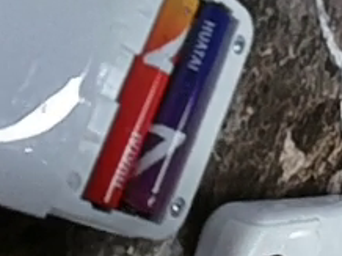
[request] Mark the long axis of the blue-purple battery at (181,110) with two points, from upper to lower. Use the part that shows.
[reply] (220,5) and (141,215)
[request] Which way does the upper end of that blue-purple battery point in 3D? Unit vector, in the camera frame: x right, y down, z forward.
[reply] [0.35, -0.93, 0.08]
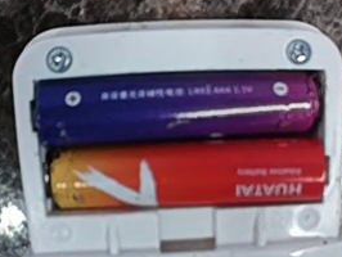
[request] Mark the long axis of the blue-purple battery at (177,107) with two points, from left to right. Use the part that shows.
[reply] (34,119) and (319,100)
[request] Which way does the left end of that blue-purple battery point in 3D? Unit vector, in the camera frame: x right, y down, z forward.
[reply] [-1.00, 0.07, -0.05]
